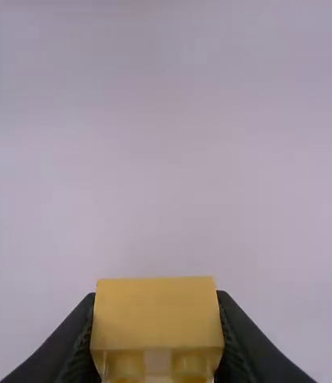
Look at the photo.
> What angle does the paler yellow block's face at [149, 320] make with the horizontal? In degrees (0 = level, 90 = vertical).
25°.
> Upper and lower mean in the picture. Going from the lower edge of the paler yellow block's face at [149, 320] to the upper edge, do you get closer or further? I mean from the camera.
Further.
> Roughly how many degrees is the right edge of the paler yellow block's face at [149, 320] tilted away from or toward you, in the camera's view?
2° toward me.
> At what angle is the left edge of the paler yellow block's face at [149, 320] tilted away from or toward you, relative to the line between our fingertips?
0°.
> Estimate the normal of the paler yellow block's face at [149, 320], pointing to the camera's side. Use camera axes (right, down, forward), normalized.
x=0.00, y=-0.65, z=-0.76
